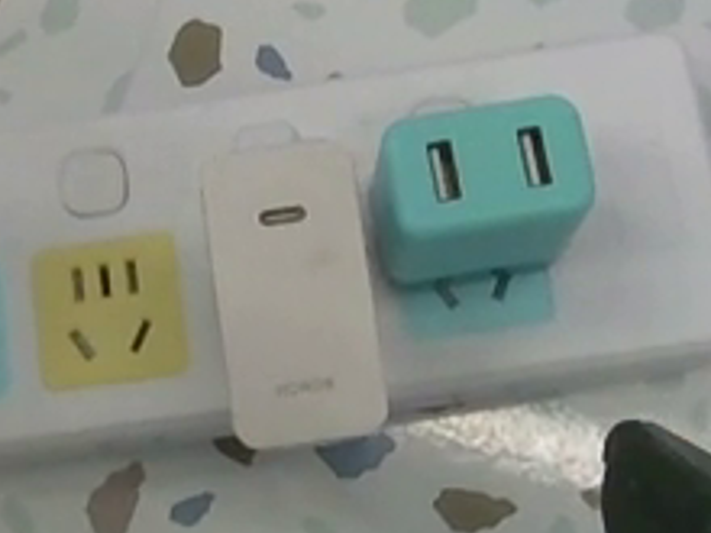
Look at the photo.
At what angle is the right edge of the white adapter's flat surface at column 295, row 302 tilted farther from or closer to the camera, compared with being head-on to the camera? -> 0°
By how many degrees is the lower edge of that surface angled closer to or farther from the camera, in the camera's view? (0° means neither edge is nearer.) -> 5° closer to the camera
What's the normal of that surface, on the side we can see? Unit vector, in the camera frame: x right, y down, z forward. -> (0.04, -0.11, -0.99)
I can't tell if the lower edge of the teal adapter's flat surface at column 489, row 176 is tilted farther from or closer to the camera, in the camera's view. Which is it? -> Closer to the camera
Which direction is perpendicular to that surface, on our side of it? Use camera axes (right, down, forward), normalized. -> (0.03, -0.27, -0.96)
